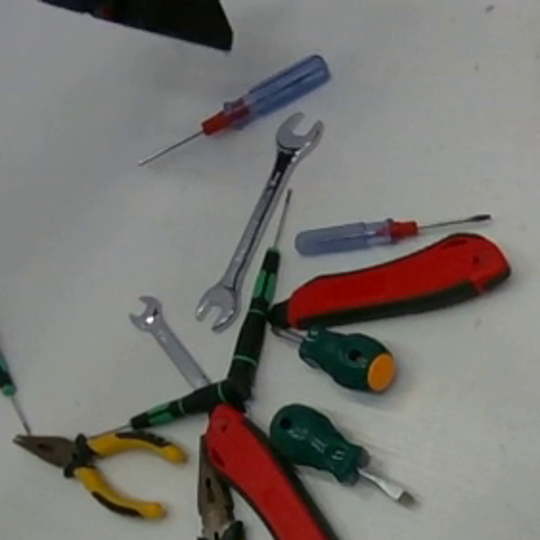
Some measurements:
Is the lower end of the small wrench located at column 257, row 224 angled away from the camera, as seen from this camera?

no

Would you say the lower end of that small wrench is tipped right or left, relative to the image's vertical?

left

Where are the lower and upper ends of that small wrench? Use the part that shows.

column 210, row 327 and column 307, row 114

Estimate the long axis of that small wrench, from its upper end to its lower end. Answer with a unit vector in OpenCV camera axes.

(-0.40, 0.87, -0.29)

